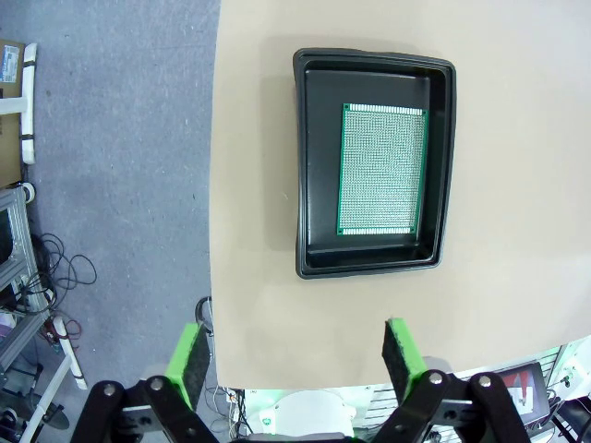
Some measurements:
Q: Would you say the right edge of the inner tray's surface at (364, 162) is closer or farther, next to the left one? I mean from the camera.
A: farther
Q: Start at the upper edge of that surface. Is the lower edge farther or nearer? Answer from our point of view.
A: farther
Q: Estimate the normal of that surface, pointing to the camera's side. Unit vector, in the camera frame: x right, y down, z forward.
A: (0.10, 0.34, -0.94)
